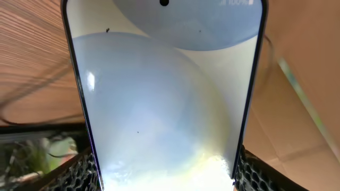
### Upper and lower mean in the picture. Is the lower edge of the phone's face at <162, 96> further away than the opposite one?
yes

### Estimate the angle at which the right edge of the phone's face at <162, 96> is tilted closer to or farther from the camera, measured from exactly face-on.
2 deg closer

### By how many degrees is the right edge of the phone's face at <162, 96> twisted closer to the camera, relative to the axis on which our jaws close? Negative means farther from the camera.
0

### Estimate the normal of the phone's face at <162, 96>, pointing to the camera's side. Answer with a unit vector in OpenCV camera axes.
x=0.00, y=0.35, z=-0.94

